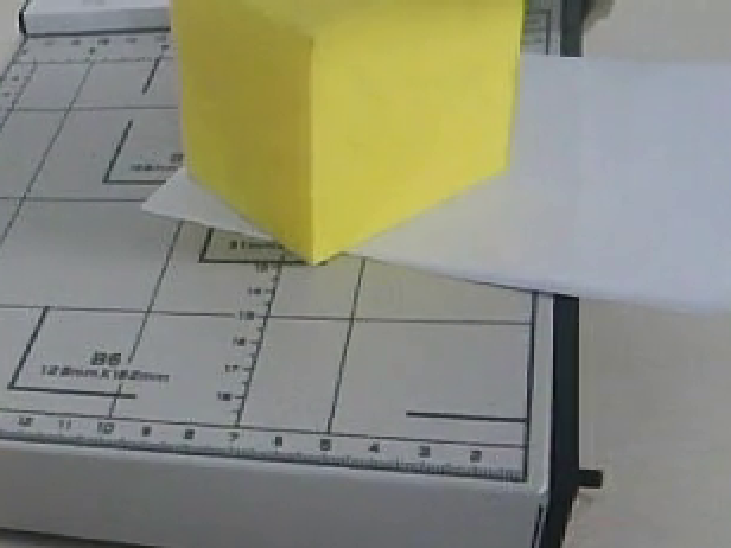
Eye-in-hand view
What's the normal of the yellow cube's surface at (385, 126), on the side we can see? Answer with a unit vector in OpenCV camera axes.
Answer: (0.60, 0.49, -0.63)
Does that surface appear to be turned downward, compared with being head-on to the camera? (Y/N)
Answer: Y
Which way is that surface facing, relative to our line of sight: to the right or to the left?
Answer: Right
